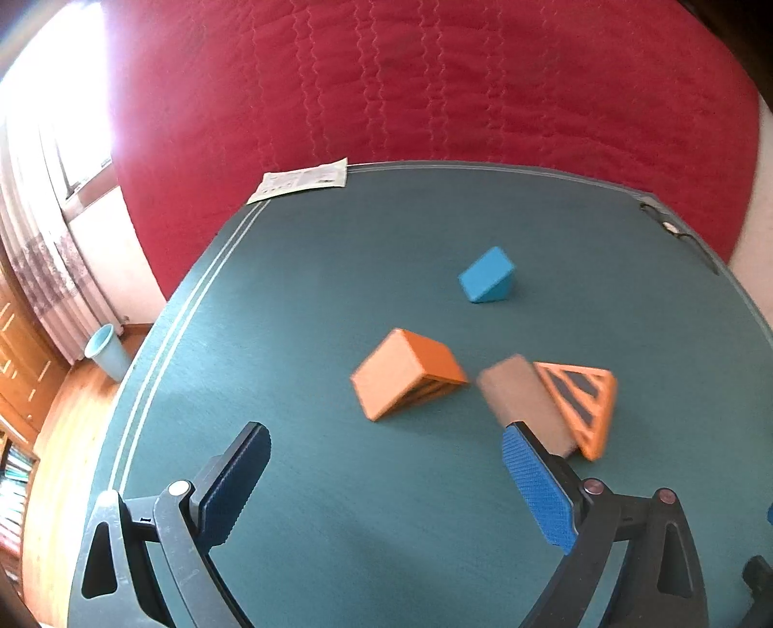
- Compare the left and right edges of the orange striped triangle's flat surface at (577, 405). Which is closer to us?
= The right edge.
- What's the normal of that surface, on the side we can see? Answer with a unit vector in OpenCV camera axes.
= [-0.81, -0.24, -0.53]
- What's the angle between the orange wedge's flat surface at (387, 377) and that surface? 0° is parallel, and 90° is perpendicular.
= 10°.
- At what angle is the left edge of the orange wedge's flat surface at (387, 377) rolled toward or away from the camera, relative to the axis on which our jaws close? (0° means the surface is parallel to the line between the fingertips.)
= Away from the camera by 45°.
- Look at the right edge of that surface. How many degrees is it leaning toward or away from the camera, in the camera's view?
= Toward the camera by 45°.
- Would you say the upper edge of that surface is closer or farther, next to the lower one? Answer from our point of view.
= Farther.
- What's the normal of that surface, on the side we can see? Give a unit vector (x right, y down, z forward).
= [-0.70, -0.28, -0.66]
